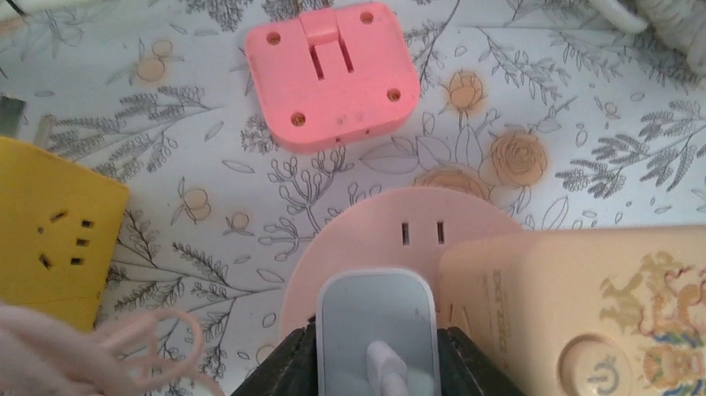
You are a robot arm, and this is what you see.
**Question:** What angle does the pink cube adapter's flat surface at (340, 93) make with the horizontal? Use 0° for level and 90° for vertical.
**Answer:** 0 deg

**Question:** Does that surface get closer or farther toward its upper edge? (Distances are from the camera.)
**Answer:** farther

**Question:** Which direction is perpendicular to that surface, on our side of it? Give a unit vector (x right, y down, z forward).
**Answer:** (0.07, -0.19, -0.98)

